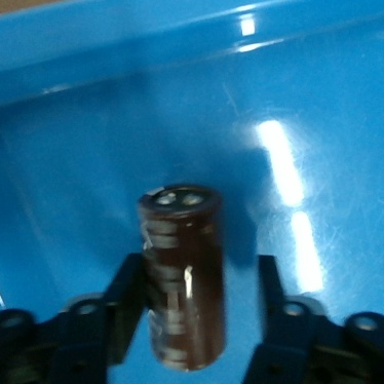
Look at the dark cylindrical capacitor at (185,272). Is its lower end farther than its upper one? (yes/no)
Yes
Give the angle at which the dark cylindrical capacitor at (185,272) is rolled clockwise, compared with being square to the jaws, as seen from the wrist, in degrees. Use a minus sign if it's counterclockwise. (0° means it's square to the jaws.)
0
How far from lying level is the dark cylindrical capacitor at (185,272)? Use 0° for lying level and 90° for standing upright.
1°
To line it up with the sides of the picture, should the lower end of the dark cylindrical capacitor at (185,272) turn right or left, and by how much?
Turn it left by 3°
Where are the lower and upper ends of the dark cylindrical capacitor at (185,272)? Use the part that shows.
(189,370) and (180,185)
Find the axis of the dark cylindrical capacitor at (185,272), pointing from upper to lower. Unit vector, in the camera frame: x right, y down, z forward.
(0.04, 0.94, 0.35)
